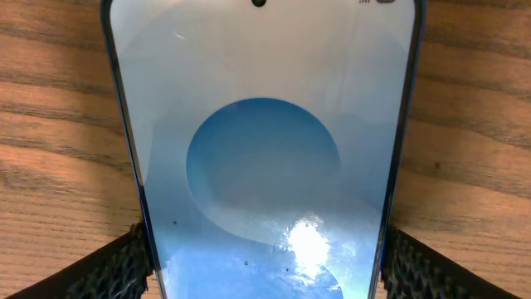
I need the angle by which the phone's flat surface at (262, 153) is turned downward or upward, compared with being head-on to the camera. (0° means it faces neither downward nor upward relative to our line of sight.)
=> 23° down
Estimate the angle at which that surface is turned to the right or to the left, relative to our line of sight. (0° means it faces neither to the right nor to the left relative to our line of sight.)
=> 3° left
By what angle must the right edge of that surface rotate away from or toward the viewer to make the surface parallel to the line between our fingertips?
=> Turn it 1° away from the viewer
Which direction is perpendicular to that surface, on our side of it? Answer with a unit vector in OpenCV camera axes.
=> x=-0.03, y=0.37, z=-0.93
